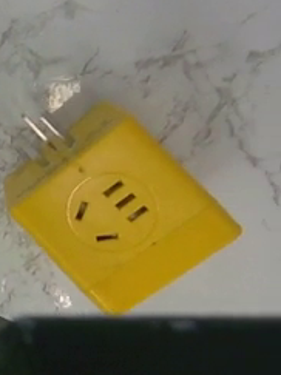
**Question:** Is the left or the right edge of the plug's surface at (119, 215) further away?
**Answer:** The right edge.

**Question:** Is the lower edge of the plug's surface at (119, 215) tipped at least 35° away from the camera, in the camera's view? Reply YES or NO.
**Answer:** NO

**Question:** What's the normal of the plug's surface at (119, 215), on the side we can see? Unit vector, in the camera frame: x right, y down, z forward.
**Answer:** x=0.20, y=0.23, z=-0.95

